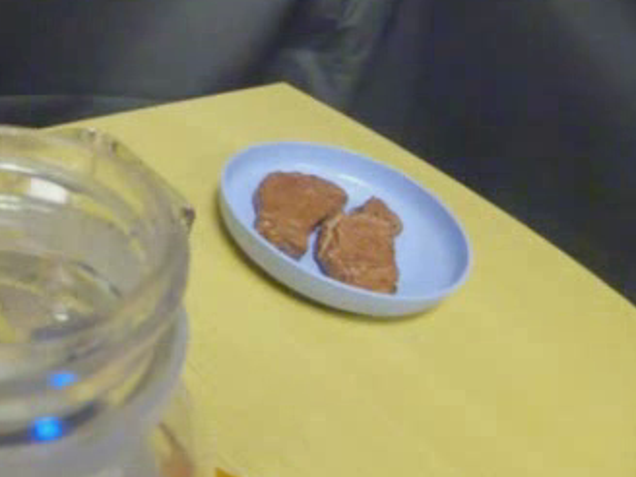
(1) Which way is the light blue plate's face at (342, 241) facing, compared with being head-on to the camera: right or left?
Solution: right
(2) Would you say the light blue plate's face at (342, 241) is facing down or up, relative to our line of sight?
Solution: up
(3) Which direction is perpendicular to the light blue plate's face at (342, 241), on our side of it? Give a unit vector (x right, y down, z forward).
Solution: [0.32, -0.76, -0.57]
